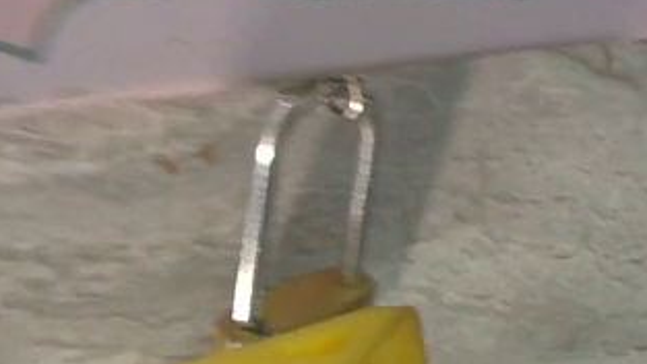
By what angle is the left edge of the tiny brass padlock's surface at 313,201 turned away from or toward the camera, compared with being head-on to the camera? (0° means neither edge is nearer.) 31 degrees toward.
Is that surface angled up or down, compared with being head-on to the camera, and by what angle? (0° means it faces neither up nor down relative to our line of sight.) 3 degrees down.
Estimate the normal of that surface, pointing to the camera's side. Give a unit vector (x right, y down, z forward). (0.53, 0.03, -0.85)
